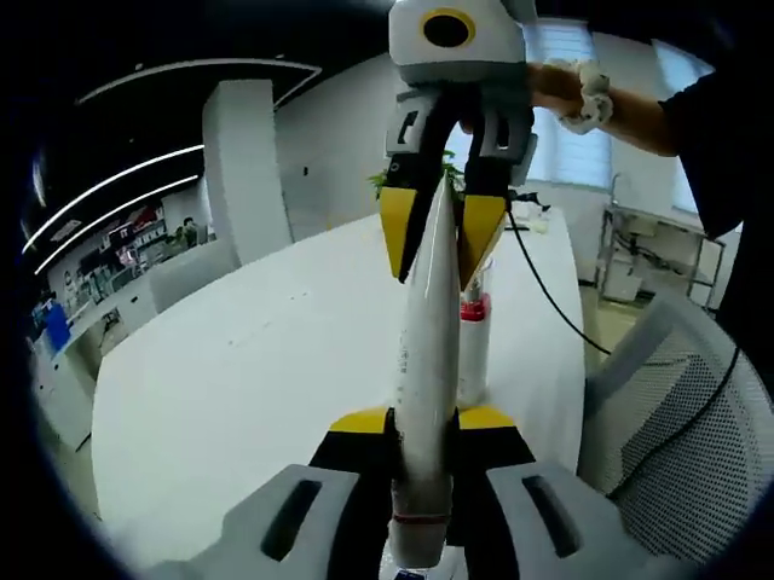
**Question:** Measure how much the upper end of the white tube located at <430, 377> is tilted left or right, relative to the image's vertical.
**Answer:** 4° right.

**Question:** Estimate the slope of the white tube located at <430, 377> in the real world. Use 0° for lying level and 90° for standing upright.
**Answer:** 42°.

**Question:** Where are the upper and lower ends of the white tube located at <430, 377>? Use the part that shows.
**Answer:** <440, 180> and <410, 568>

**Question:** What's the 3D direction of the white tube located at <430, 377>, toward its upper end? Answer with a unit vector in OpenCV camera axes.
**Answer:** x=0.12, y=-0.93, z=0.35

